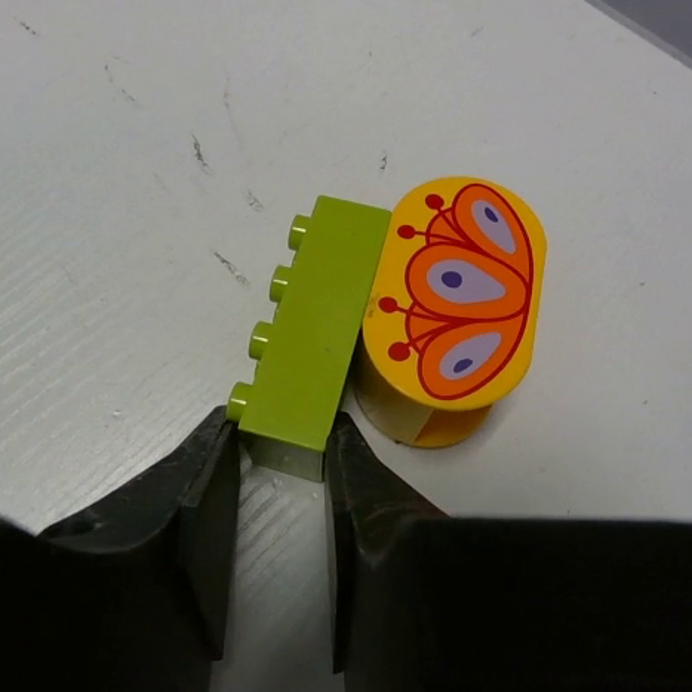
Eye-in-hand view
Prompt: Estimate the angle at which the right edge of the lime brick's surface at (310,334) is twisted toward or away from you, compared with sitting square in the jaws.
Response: Toward by 1°

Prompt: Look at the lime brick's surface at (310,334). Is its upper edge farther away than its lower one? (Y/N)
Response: Y

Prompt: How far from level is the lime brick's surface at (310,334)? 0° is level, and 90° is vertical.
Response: 8°

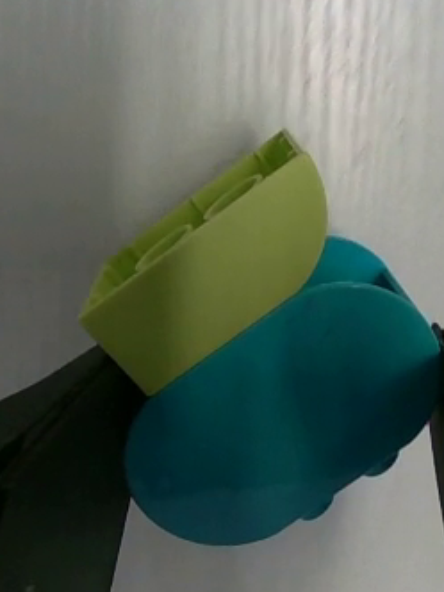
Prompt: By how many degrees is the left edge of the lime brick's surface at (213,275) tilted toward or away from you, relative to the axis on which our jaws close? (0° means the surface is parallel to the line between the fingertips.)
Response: Toward by 16°

